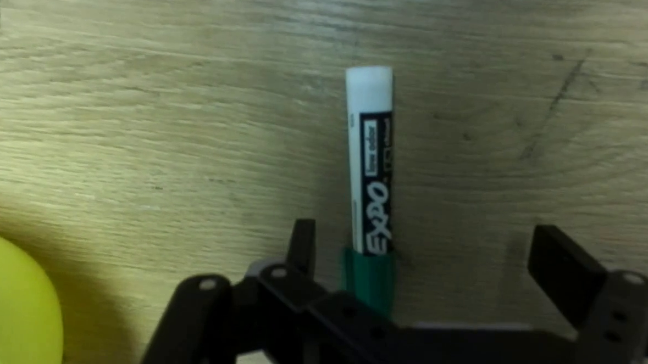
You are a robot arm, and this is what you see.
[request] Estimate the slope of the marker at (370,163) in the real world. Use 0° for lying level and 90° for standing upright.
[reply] 3°
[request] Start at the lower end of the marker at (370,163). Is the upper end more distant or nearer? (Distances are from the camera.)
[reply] Nearer
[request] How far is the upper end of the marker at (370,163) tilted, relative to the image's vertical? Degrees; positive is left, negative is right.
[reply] 1
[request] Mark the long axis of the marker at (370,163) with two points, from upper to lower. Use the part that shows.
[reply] (368,66) and (372,256)
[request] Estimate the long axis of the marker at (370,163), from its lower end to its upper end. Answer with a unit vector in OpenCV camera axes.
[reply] [-0.05, -0.96, -0.27]
